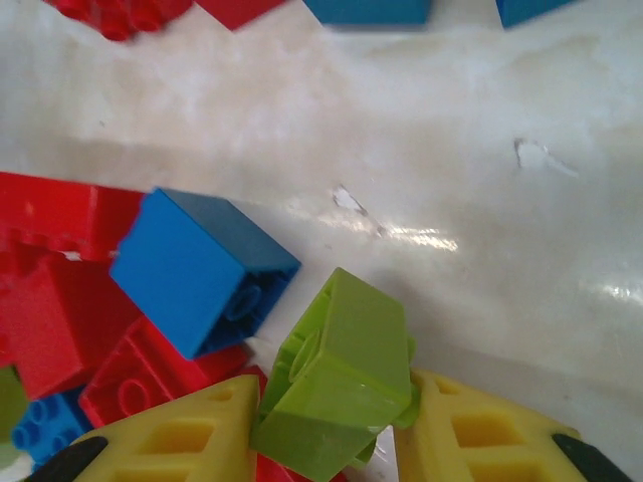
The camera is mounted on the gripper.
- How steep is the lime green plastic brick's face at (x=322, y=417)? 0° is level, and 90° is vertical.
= 29°.
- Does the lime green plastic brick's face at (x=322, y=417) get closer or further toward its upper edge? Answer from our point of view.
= Closer.
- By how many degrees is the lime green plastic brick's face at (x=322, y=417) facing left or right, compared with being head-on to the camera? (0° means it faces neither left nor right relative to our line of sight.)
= 10° left.
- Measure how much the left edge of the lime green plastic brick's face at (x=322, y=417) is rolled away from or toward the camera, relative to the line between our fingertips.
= 7° away from the camera.
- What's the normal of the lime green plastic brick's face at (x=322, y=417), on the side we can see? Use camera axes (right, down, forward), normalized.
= x=-0.12, y=0.40, z=-0.91
